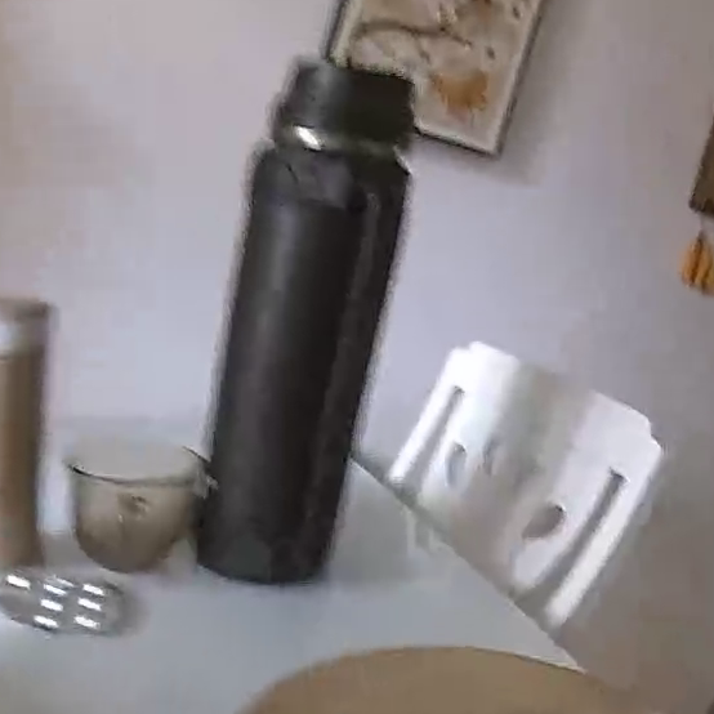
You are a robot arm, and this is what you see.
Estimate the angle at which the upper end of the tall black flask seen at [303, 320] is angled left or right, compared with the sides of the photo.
10 deg right
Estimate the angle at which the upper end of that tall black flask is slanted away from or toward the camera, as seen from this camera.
6 deg toward
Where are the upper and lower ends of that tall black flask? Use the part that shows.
[355, 65] and [265, 583]
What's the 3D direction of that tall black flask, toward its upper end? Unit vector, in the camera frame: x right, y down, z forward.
x=0.17, y=-0.98, z=-0.13
